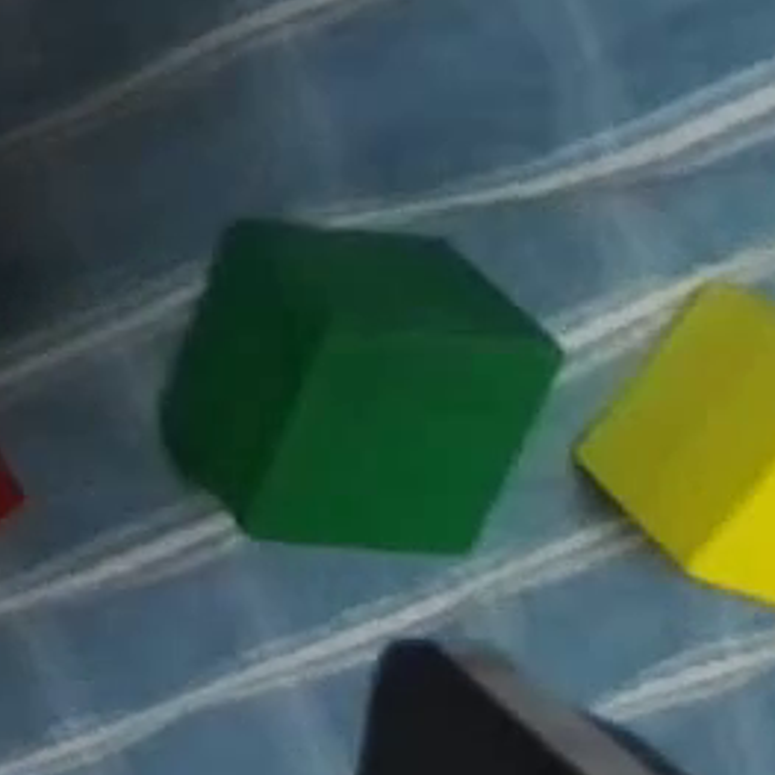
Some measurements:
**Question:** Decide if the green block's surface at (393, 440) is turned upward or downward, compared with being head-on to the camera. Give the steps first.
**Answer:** Normal (right, down, forward): [0.37, 0.51, -0.78]
Result: Downward

